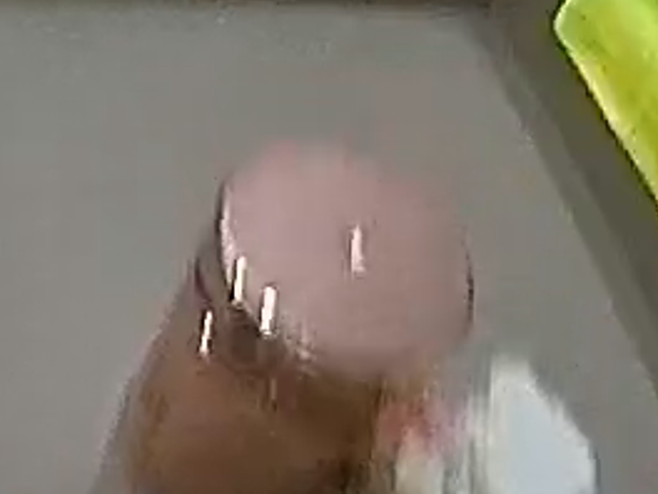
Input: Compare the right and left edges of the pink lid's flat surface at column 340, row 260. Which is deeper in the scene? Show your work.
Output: Normal (right, down, forward): [0.37, -0.61, -0.70]
Result: Right.
